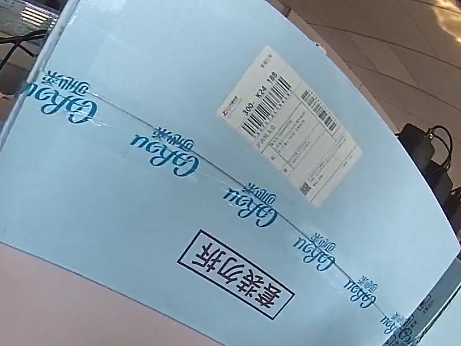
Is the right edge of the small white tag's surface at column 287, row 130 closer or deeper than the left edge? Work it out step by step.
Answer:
Normal (right, down, forward): x=0.37, y=0.32, z=-0.87
Result: deeper
